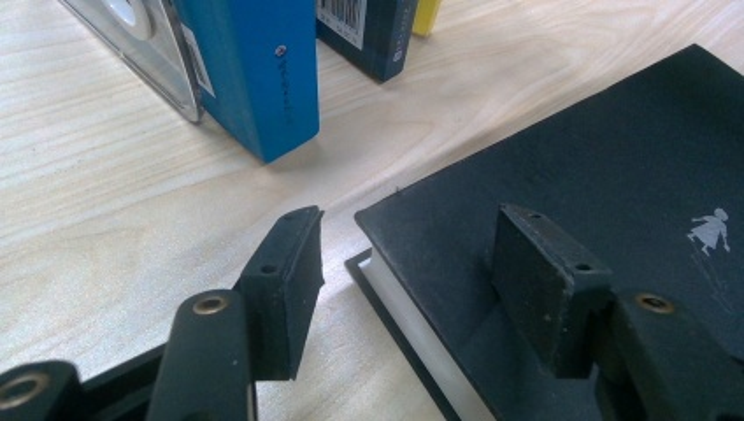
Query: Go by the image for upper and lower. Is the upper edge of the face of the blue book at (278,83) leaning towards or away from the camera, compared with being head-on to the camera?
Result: Towards
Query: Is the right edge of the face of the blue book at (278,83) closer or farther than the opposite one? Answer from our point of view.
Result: Farther
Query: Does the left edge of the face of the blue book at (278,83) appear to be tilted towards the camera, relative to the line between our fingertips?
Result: Yep
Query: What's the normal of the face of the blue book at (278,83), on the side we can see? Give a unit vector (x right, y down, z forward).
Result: (0.61, 0.73, -0.31)
